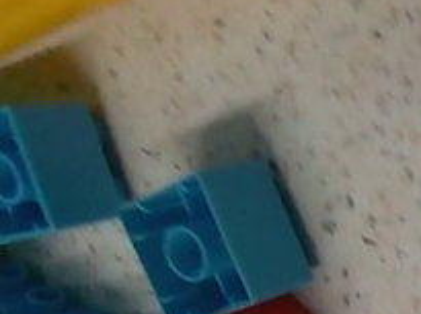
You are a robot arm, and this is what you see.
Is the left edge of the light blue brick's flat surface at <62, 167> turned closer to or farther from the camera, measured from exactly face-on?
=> Closer
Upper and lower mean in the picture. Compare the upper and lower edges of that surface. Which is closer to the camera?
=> Lower
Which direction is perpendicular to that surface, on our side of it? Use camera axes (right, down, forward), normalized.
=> (0.60, -0.21, -0.77)
